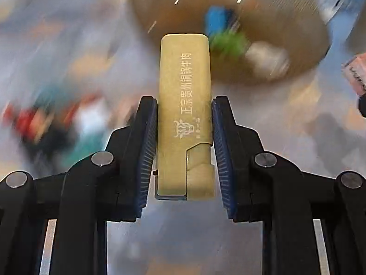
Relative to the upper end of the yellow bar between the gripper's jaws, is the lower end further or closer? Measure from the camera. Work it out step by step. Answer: Ends: lower (184, 200); upper (185, 33)
Axis, upper to lower (right, down, forward): x=-0.01, y=0.90, z=-0.43
Result: Closer
